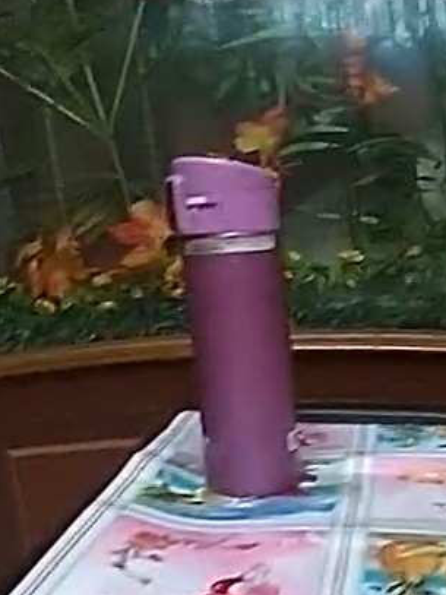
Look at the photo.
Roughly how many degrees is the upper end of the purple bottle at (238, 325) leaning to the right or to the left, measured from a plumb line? 3° left
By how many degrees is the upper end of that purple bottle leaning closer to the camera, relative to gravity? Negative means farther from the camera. 3
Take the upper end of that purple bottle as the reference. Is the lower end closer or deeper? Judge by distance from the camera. Deeper
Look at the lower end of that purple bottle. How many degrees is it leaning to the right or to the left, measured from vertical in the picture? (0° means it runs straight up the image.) 7° right
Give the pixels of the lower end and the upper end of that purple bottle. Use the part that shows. (256, 499) and (216, 153)
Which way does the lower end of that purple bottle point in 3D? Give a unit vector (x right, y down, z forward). [0.10, 0.99, 0.10]
